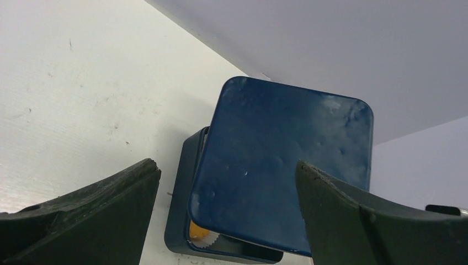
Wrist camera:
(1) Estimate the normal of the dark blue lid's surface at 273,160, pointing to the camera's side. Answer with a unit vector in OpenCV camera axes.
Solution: [-0.01, -0.34, -0.94]
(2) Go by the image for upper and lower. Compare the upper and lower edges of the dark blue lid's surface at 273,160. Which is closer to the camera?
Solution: Lower
